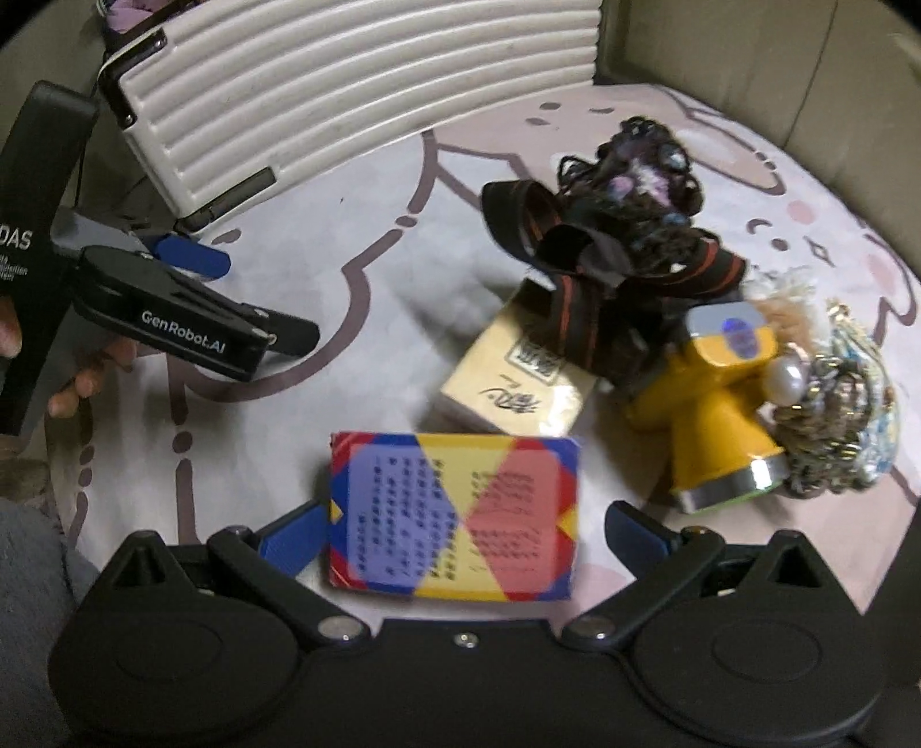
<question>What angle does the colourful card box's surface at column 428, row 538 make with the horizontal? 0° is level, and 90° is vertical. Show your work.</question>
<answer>Normal (right, down, forward): (0.13, -0.49, -0.86)
Up: (-0.05, -0.52, -0.85)
Result: 11 deg.</answer>
